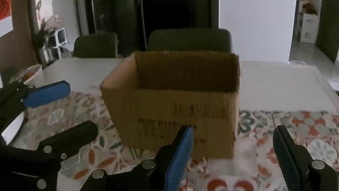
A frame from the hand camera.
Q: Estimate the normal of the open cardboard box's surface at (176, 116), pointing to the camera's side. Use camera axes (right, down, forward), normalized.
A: x=-0.31, y=0.59, z=-0.75
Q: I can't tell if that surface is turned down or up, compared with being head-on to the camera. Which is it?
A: Down
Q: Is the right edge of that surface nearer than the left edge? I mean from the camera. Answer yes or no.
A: Yes
